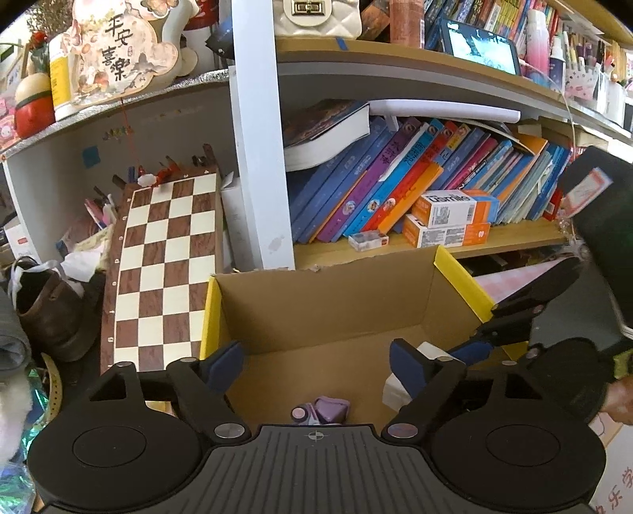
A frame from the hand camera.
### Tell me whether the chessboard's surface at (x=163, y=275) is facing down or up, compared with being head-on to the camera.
Up.

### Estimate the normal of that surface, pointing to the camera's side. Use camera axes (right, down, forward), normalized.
(0.05, -0.48, -0.88)

